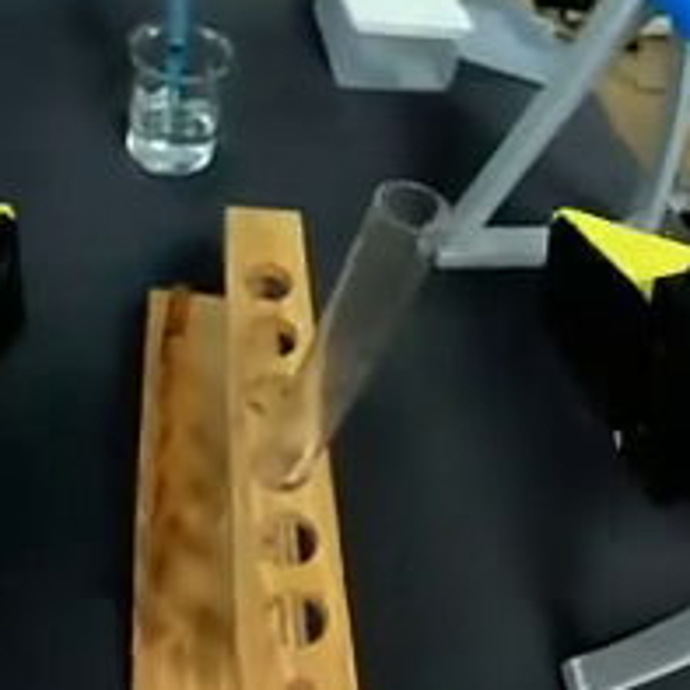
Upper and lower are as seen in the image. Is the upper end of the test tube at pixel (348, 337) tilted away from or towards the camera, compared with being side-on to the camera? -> towards
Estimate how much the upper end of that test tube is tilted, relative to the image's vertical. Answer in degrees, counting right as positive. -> 29
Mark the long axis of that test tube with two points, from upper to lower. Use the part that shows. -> (426, 188) and (264, 481)
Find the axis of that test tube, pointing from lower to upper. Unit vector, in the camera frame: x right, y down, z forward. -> x=0.31, y=-0.59, z=-0.75
